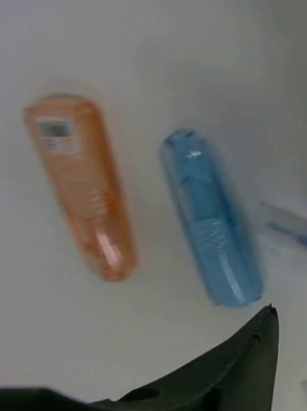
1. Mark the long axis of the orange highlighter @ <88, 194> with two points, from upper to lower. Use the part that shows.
<52, 96> and <120, 280>
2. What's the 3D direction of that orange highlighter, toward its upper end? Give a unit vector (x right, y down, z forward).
(-0.22, -0.90, -0.38)
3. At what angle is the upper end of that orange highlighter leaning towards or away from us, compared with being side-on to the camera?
20° towards us
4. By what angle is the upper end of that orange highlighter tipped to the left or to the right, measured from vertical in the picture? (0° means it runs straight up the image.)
20° to the left
